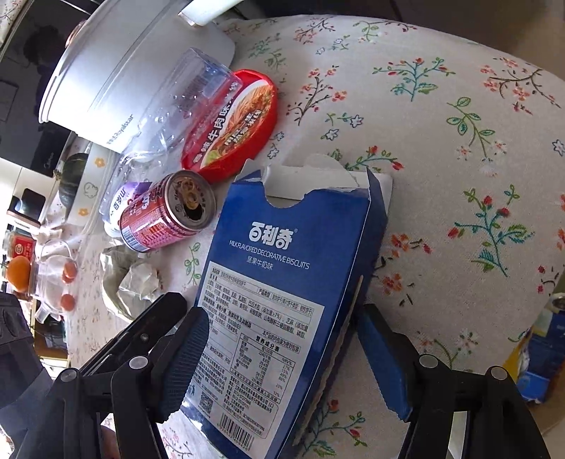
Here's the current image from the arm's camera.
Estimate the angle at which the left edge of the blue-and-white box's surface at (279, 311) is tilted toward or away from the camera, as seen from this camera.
away by 33°
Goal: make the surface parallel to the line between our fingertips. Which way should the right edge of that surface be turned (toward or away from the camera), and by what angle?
turn it away from the camera by 32°
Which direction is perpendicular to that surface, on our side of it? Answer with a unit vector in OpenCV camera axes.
[-0.53, -0.26, -0.81]
